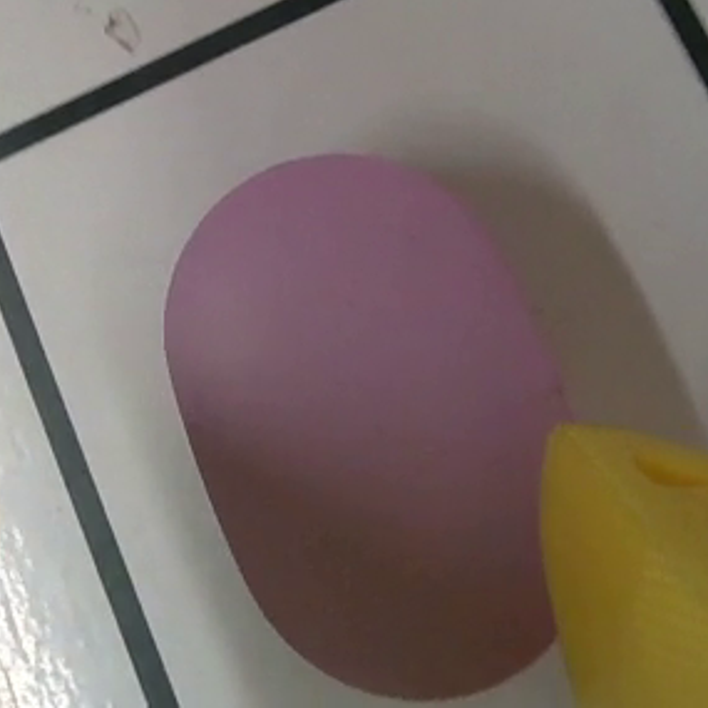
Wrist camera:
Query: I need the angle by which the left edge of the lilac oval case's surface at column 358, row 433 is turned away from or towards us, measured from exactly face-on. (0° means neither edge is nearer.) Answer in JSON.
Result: {"direction": "away", "degrees": 2}
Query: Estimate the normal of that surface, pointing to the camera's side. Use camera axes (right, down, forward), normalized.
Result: x=-0.04, y=0.04, z=-1.00
